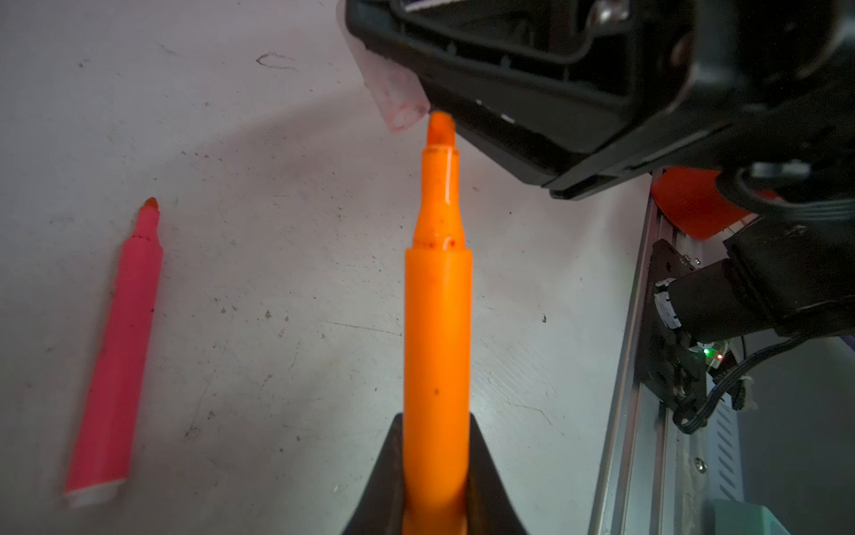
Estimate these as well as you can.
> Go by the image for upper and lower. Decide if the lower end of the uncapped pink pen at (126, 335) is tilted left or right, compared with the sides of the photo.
left
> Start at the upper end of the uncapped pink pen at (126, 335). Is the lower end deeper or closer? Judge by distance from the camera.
closer
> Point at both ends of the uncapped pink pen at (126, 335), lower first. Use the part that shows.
(93, 504) and (152, 197)
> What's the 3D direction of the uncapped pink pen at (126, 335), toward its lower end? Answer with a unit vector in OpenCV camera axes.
[0.19, 0.91, -0.37]
